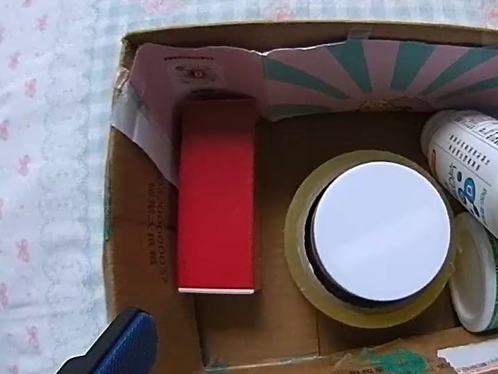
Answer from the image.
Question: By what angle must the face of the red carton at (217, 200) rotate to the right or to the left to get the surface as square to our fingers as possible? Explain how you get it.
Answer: Normal (right, down, forward): (-0.11, -0.18, -0.98)
Fingers: (0.19, -0.26, 0.95)
Result: Turn it 5 deg left.

